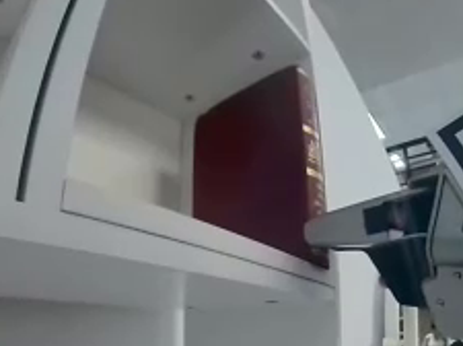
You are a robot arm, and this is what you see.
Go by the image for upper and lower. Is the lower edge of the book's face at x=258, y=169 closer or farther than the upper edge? Closer
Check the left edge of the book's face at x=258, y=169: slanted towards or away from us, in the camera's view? Away from us
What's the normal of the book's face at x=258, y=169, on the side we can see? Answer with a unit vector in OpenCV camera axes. [-0.63, -0.35, -0.70]
